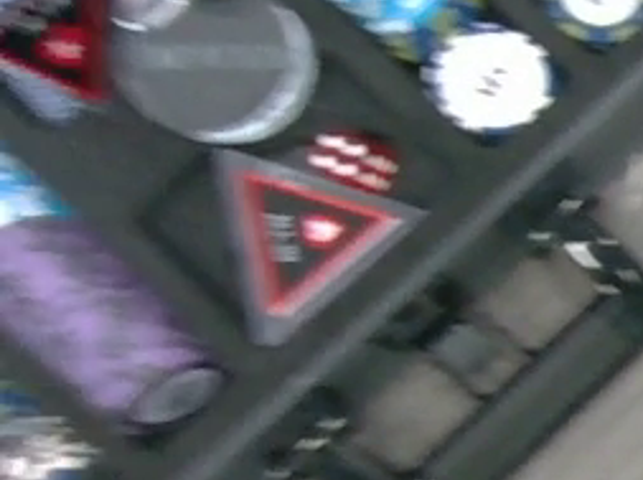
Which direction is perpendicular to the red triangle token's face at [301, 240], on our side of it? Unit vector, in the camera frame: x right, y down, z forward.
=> [-0.47, -0.24, -0.85]
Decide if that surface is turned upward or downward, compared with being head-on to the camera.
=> Up.
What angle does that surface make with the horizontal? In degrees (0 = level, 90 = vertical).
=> 1 degree.
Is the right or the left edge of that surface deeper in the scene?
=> Left.
